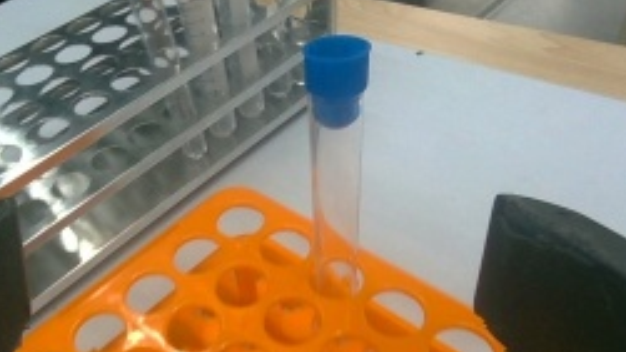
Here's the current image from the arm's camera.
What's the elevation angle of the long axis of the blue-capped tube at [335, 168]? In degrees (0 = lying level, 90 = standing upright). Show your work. Ends: upper [333, 35]; lower [336, 295]
Axis, lower to upper (right, down, forward): x=-0.04, y=-0.78, z=-0.63
Up: x=-0.03, y=-0.76, z=-0.65
Result: 88 degrees
